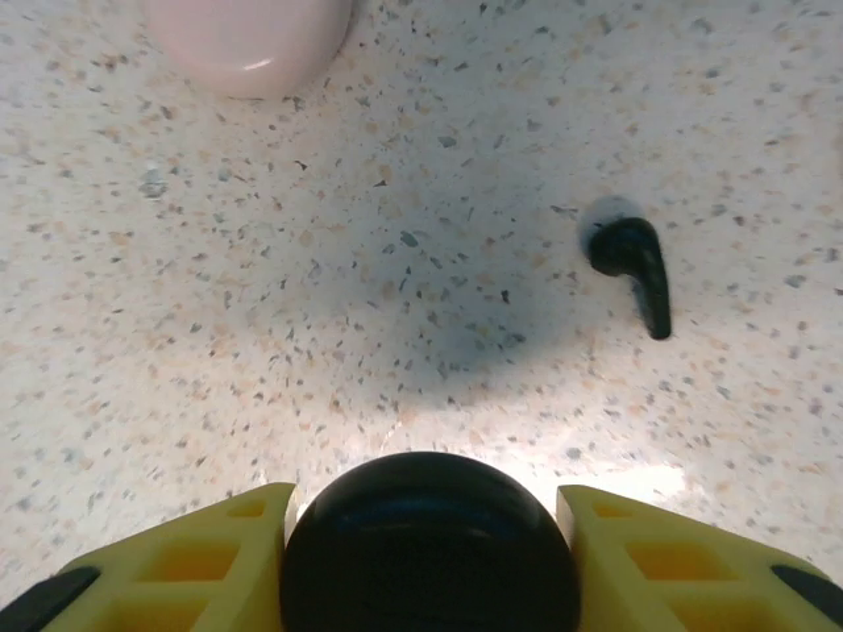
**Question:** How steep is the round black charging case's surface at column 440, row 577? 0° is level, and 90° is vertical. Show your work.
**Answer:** Normal (right, down, forward): x=-0.04, y=0.14, z=-0.99
Up: x=-0.12, y=0.19, z=-0.97
Result: 5 degrees.

